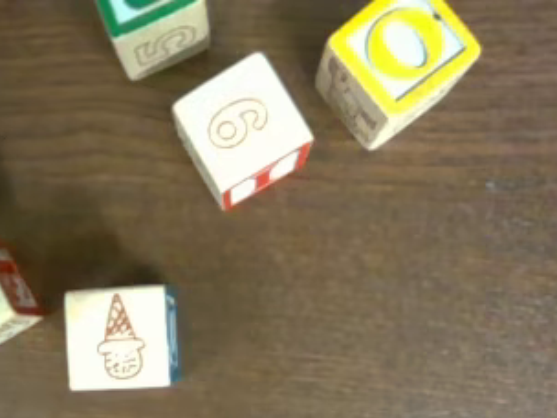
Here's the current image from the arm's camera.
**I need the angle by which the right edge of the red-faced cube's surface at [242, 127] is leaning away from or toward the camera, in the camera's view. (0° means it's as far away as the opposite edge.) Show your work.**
Normal (right, down, forward): [0.10, 0.04, -0.99]
Result: away by 3°

